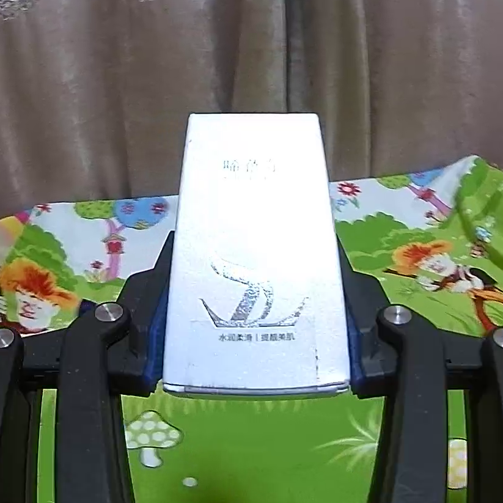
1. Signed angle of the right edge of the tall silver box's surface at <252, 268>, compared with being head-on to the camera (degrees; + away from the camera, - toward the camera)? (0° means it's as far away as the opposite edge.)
-1
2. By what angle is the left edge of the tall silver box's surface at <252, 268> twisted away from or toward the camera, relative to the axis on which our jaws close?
1 degree away from the camera
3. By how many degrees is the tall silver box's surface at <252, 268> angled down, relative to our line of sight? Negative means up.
-21
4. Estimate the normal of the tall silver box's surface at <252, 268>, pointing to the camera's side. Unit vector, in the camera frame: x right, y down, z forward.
[-0.01, -0.40, -0.92]
